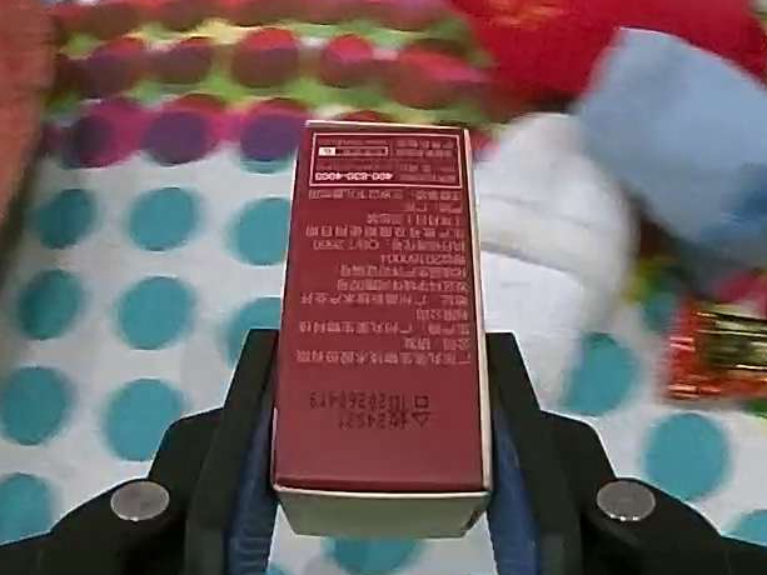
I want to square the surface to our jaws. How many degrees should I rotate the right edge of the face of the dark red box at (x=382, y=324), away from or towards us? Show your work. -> Normal (right, down, forward): [0.00, -0.49, -0.87]
Line between the fingertips: [1.00, 0.00, 0.01]
Result: turn it away from us by 1 deg
